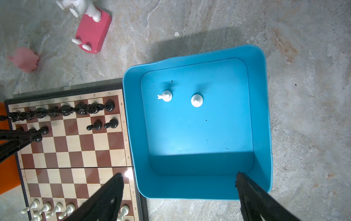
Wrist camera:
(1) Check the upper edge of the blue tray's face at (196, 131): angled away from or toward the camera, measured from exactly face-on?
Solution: Toward.
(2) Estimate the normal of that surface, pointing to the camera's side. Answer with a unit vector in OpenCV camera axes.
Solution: [-0.19, 0.10, -0.98]
